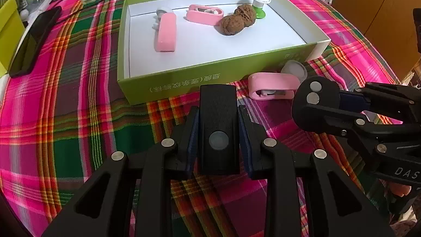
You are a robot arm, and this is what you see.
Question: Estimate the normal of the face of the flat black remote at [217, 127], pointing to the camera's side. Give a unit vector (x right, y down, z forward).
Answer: [0.00, -0.23, -0.97]

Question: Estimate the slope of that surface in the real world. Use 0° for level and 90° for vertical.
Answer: 12 degrees.

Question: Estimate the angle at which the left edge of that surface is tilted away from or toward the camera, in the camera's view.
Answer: Toward by 2 degrees.

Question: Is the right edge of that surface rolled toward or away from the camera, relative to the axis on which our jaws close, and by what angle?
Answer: Away by 1 degree.

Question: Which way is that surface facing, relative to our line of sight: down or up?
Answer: Up.

